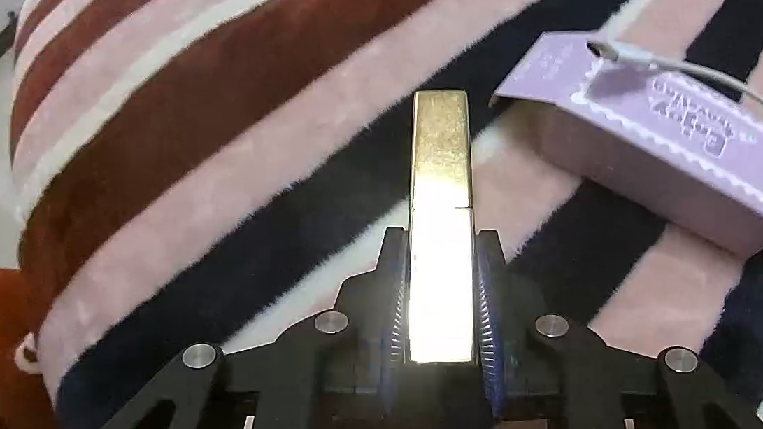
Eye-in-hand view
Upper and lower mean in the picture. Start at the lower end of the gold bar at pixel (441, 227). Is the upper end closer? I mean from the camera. No
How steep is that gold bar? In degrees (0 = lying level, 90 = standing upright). 2 deg
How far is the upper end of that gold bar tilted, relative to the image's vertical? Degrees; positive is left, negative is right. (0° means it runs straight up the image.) 1
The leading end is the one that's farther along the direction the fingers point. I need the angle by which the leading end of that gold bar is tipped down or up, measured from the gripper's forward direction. Up by 39 deg
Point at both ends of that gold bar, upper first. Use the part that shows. (438, 91) and (443, 362)
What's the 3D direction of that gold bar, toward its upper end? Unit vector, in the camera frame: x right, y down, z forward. x=0.06, y=-0.90, z=0.43
